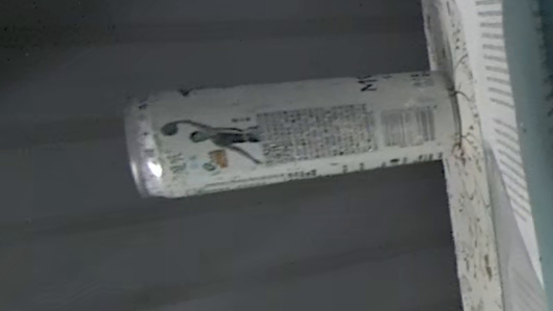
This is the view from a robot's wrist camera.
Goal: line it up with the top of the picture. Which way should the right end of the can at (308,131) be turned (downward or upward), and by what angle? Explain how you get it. Ends: right (453,112); left (127,154)
Result: turn it 7 deg down
